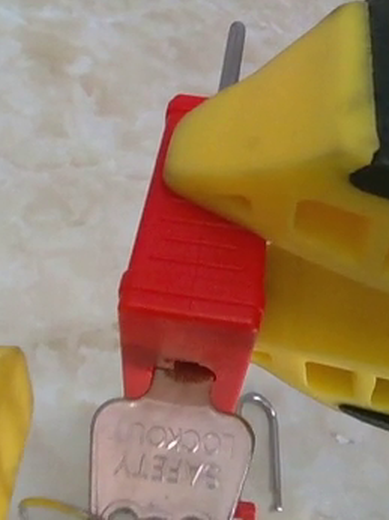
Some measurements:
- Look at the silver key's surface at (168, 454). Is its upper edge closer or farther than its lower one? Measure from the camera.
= closer
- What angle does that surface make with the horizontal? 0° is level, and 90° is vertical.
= 57 degrees
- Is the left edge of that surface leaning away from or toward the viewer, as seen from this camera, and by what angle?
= away by 5 degrees
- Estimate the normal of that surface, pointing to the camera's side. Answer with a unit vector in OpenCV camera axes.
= x=-0.04, y=0.40, z=-0.92
